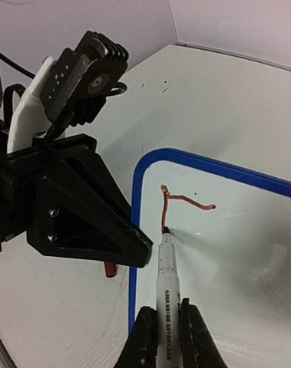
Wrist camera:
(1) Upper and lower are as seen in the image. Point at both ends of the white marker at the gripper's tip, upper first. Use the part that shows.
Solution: 166,228 and 169,367
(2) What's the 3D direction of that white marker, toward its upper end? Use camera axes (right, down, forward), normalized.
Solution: [0.06, -0.37, 0.93]
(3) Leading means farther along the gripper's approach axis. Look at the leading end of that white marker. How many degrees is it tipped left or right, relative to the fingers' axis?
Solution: 1° left
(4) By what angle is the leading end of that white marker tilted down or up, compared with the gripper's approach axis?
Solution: 4° down
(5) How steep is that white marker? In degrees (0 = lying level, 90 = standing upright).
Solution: 30°
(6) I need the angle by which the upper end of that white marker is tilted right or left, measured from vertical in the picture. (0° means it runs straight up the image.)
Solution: 1° left
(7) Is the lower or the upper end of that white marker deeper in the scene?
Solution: the upper end
